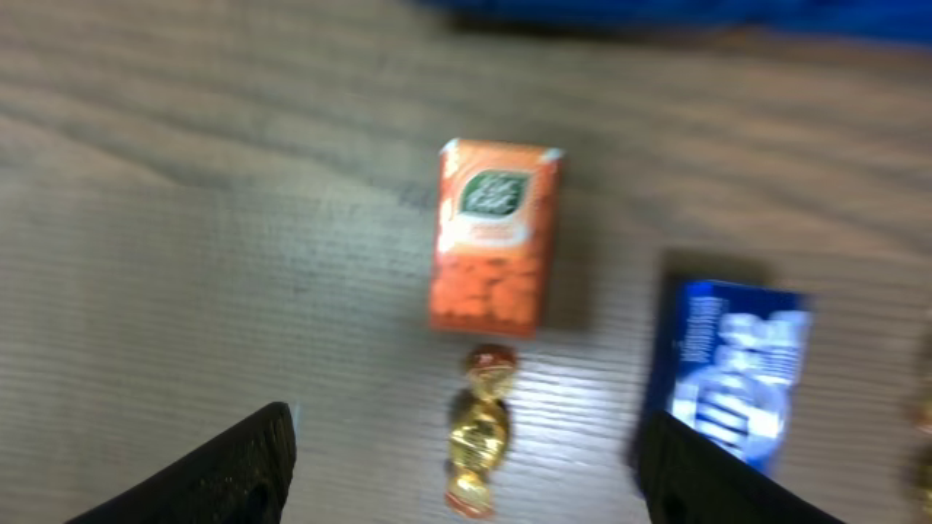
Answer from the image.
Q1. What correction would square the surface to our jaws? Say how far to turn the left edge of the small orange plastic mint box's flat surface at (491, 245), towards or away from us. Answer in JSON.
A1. {"turn": "none", "degrees": 0}

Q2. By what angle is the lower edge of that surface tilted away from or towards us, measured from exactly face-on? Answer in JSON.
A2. {"direction": "away", "degrees": 5}

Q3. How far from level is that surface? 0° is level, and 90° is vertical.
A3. 2 deg

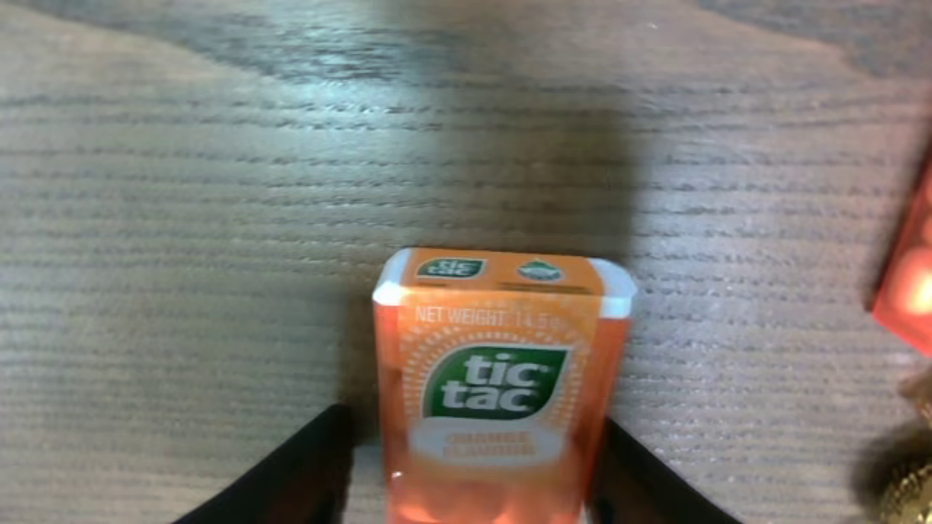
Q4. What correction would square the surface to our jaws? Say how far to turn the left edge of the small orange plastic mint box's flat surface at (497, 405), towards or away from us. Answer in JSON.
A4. {"turn": "away", "degrees": 4}

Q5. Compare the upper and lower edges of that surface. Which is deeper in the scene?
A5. lower

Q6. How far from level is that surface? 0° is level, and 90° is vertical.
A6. 2 deg

